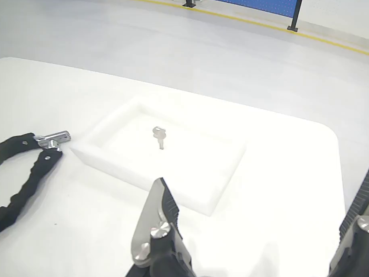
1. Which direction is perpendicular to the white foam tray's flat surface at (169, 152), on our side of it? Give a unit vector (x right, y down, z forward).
x=-0.19, y=-0.63, z=-0.76
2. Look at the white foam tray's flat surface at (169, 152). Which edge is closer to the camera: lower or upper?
the lower edge
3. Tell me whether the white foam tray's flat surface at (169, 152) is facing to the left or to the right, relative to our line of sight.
to the left
